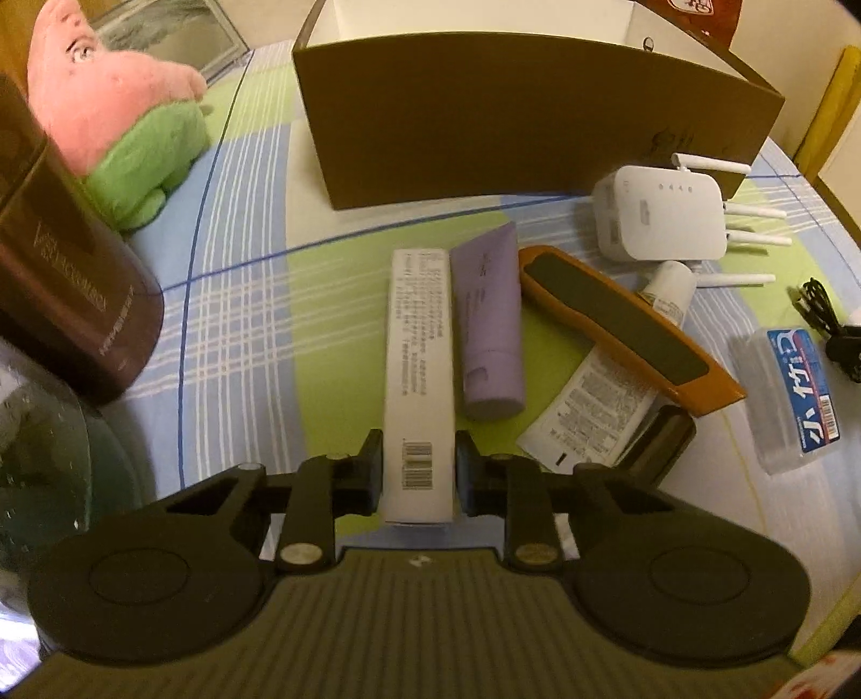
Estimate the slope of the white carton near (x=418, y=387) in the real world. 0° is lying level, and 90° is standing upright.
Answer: 4 degrees
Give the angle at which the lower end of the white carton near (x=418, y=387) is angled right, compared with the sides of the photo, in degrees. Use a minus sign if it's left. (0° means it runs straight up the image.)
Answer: 0
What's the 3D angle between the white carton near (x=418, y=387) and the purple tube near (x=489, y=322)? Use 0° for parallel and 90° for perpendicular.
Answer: 5 degrees
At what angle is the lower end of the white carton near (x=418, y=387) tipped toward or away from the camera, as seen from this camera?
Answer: Toward by 29 degrees
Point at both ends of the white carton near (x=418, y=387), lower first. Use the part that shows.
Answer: (x=420, y=523) and (x=417, y=249)
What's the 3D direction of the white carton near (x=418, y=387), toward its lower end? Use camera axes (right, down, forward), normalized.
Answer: x=0.02, y=0.86, z=-0.51
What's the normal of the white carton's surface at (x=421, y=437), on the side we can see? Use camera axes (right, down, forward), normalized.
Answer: x=0.00, y=-0.47, z=-0.88
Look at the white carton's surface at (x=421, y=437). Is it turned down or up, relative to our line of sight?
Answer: Up
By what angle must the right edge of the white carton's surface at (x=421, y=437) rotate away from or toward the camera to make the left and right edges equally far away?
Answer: Turn it away from the camera by 1 degree
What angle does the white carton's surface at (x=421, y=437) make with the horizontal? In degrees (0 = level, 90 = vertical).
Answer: 2 degrees
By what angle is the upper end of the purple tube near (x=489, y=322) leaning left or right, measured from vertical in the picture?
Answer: Left by 4 degrees
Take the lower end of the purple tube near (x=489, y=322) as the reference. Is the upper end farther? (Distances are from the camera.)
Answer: Yep
